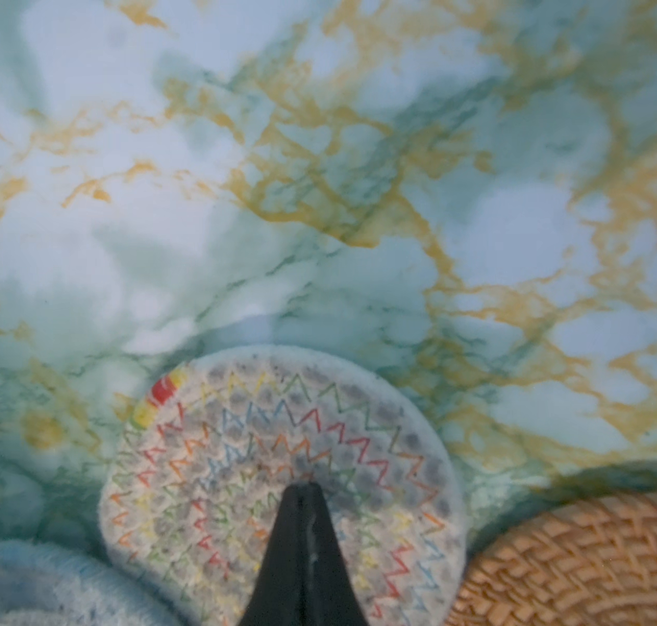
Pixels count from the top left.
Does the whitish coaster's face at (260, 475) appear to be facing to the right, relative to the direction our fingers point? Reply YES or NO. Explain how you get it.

Normal (right, down, forward): (-0.04, 0.23, -0.97)
Fingers: (-0.09, -0.46, 0.88)
Result: NO

